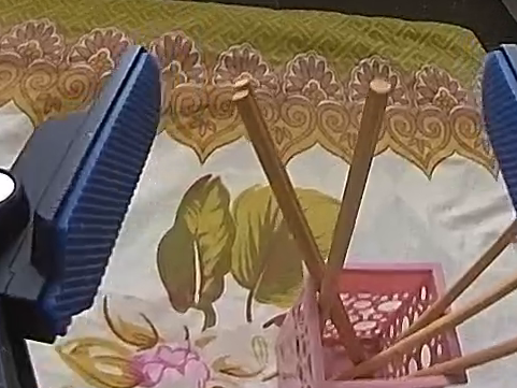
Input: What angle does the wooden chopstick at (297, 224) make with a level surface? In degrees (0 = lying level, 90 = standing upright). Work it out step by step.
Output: Ends: lower (360, 362); upper (238, 81)
Axis, upper to lower (right, down, forward): (0.34, 0.82, 0.46)
Up: (0.20, -0.55, -0.81)
Result: 49°
